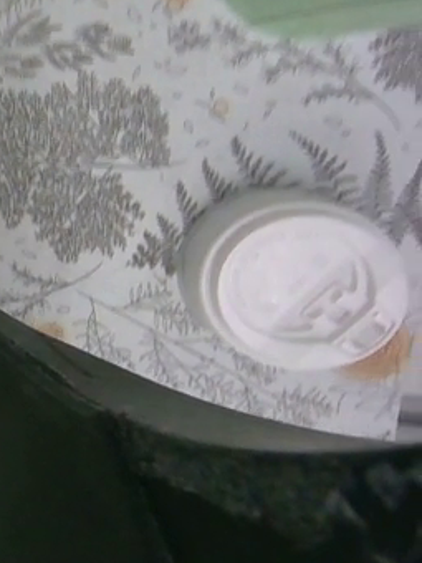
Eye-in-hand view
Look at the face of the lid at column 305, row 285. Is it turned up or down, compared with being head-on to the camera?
Down.
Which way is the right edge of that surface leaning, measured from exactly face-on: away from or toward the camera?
Away.
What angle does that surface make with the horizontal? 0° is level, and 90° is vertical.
10 degrees.
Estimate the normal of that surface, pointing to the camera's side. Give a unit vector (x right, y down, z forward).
[0.28, 0.22, -0.93]
